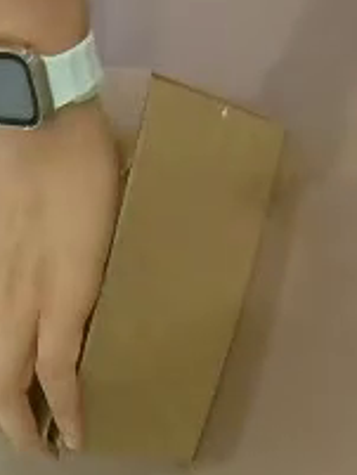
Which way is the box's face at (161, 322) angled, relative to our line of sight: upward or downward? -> Downward.
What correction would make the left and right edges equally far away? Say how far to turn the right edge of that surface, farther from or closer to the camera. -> Turn it closer to the camera by 32°.
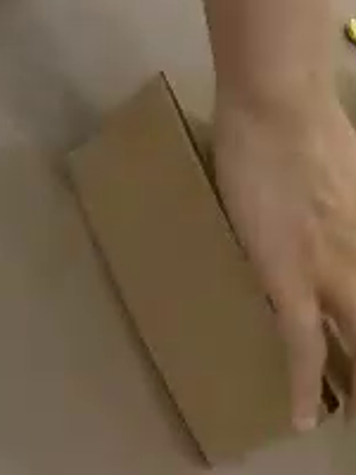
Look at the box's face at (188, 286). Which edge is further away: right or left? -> The left edge.
